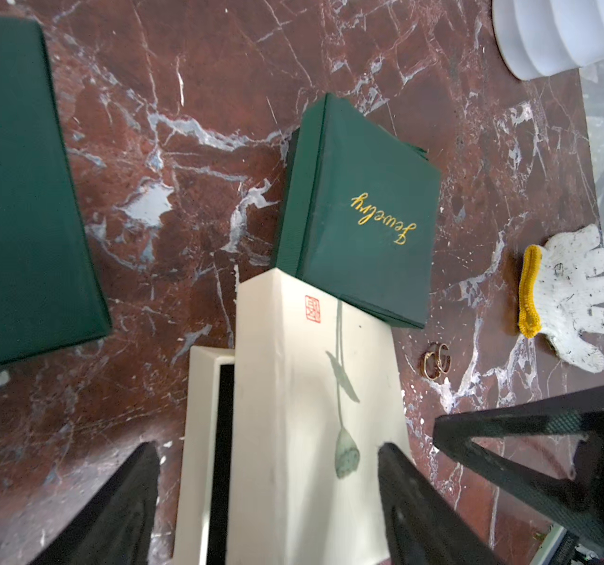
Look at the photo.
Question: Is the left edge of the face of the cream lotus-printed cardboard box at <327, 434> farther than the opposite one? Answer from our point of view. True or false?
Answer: False

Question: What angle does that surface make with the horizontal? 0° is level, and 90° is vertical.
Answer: 21°

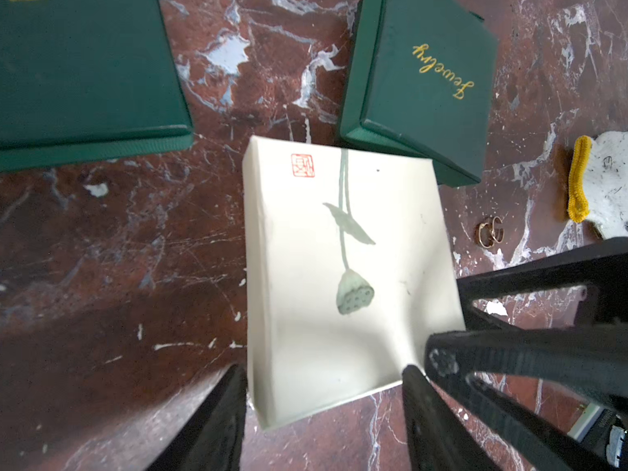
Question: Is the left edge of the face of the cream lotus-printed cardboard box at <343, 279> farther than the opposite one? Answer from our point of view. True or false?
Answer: False

